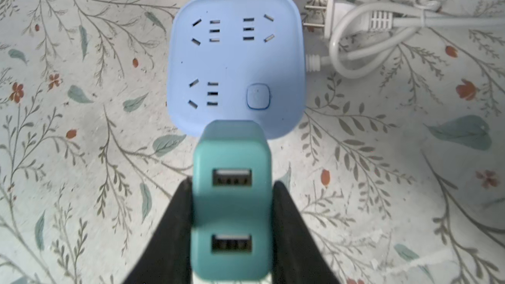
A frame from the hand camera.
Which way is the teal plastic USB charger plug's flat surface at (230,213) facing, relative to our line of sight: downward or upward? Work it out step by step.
Normal (right, down, forward): [0.04, 0.21, -0.98]
Result: Down.

